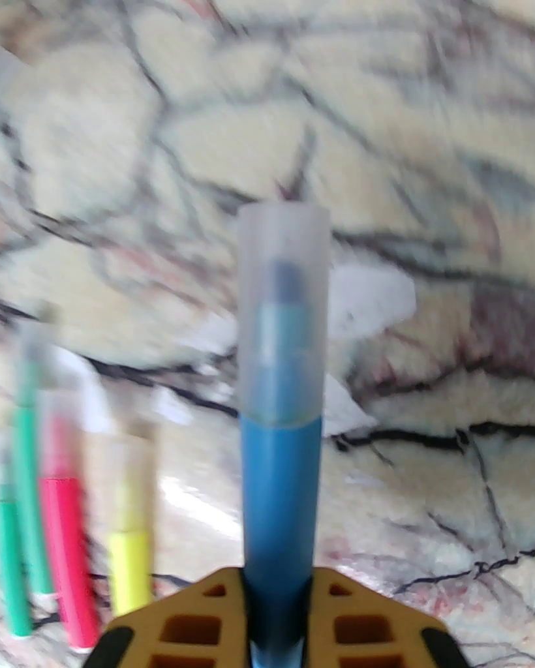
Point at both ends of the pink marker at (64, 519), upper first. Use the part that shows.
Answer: (60, 383) and (83, 650)
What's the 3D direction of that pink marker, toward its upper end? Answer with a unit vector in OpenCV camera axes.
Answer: (0.07, -1.00, 0.05)
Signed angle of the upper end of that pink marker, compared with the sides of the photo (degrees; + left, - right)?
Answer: 5
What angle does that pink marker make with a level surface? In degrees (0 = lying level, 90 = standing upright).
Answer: 3°.
